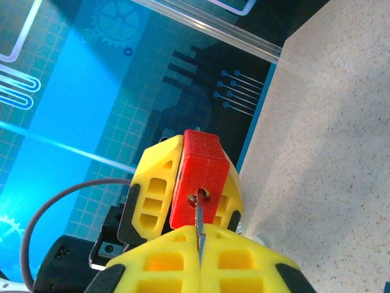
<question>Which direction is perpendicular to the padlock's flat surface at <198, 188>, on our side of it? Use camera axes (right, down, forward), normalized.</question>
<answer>[0.02, 0.25, -0.97]</answer>
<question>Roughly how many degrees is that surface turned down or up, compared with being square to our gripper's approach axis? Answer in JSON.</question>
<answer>{"direction": "up", "degrees": 11}</answer>
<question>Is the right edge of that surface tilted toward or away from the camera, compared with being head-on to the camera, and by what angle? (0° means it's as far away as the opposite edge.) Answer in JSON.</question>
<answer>{"direction": "away", "degrees": 2}</answer>
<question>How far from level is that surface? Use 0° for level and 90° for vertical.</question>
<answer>89 degrees</answer>
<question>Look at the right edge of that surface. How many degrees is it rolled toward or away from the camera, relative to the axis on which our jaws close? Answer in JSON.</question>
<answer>{"direction": "away", "degrees": 2}</answer>
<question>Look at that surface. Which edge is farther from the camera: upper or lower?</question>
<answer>the lower edge</answer>
